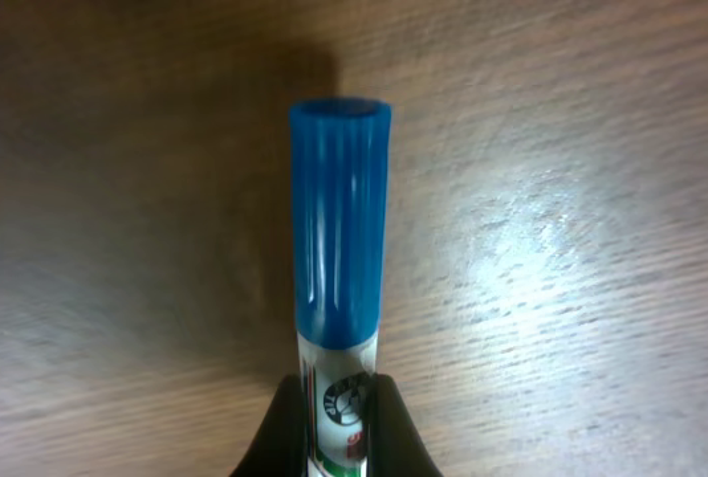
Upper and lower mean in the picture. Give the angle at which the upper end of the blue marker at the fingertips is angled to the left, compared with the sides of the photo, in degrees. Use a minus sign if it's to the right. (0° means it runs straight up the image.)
-1

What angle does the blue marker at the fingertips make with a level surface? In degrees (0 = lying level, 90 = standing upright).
6°

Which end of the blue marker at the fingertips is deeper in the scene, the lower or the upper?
The lower end

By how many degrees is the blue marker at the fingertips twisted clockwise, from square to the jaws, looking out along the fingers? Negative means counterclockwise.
1

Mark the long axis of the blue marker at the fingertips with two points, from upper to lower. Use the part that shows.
(341, 98) and (332, 476)

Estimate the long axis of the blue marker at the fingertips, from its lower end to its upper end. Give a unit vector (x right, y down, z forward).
x=0.03, y=-0.93, z=-0.36

